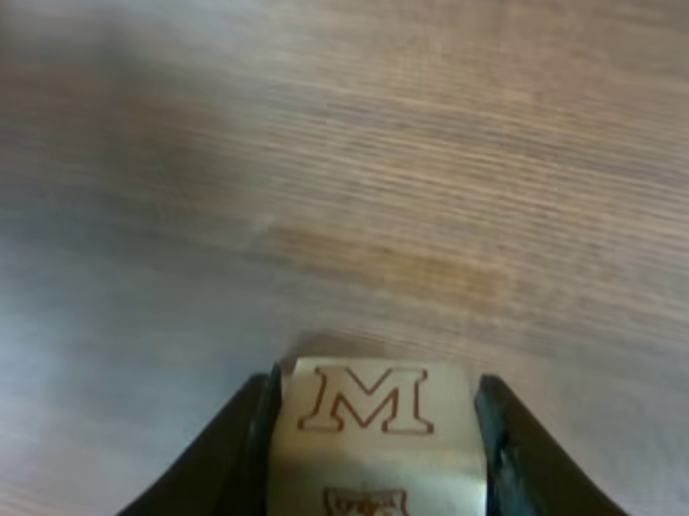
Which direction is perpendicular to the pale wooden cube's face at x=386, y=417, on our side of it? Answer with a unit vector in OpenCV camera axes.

x=-0.04, y=-0.90, z=-0.44

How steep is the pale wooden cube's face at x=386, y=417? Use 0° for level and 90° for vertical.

77 degrees

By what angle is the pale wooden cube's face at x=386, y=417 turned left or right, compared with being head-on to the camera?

left by 1 degree

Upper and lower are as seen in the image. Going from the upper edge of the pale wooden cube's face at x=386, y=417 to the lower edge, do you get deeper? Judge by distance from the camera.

no

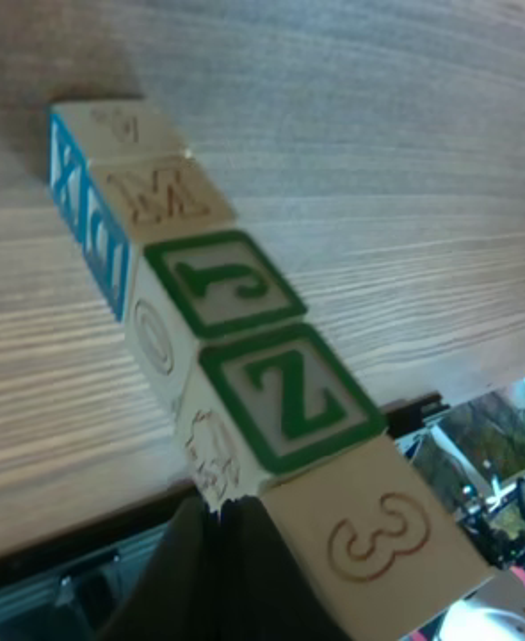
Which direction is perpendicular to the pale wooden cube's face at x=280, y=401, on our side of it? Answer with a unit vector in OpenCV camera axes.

x=0.27, y=-0.64, z=-0.72

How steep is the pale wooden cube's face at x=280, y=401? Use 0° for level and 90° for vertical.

88 degrees

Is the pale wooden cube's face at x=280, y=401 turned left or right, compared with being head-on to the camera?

right

